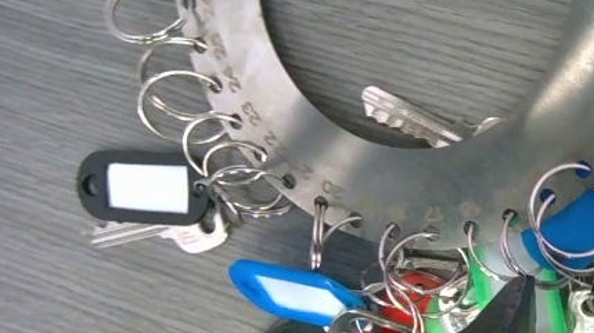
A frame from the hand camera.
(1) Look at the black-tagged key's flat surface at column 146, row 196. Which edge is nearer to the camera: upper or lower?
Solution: Upper
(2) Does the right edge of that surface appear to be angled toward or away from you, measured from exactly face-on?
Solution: Toward
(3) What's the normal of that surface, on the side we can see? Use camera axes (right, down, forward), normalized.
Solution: [-0.55, 0.12, -0.83]
